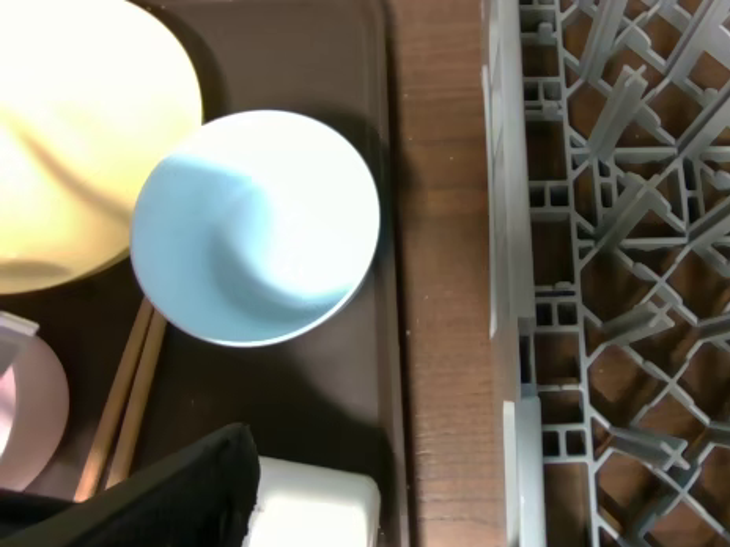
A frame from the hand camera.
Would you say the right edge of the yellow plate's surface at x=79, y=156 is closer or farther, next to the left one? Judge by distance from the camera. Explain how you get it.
Normal (right, down, forward): (-0.21, -0.21, -0.95)
Result: Closer

